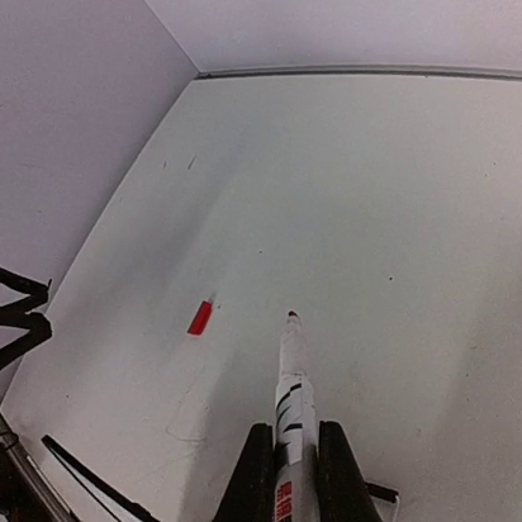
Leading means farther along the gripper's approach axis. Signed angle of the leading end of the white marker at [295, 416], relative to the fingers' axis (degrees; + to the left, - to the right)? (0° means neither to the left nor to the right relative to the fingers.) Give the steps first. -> Ends: upper [294, 312]; lower [297, 521]
Axis, lower to upper (right, down, forward): [0.07, -0.40, 0.91]
Fingers: [0.07, -0.53, 0.85]
Result: 1
